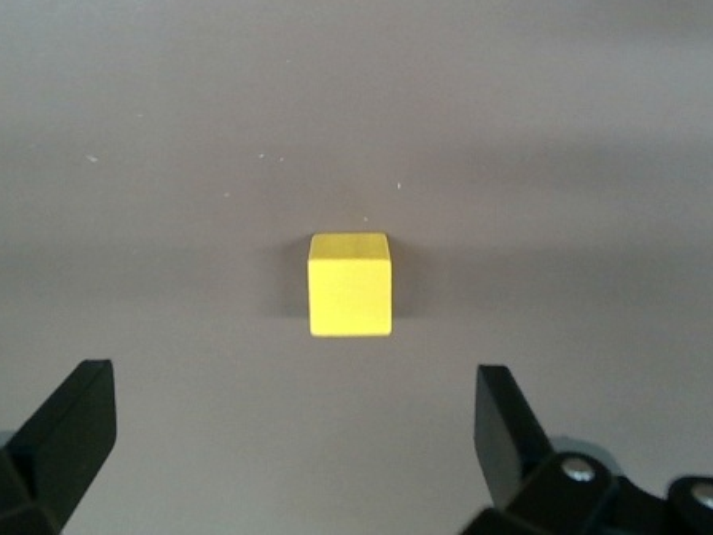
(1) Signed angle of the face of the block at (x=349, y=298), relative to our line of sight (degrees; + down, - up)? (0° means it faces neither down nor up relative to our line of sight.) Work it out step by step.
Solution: Normal (right, down, forward): x=-0.03, y=0.35, z=-0.94
Result: 23
